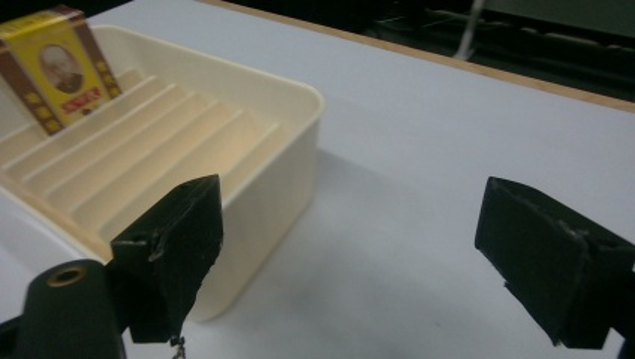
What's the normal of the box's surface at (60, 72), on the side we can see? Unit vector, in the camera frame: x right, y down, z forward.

[0.85, 0.40, -0.35]

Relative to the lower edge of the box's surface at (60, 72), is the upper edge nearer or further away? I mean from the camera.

Nearer

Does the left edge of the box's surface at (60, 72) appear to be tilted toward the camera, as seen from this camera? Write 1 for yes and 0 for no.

1

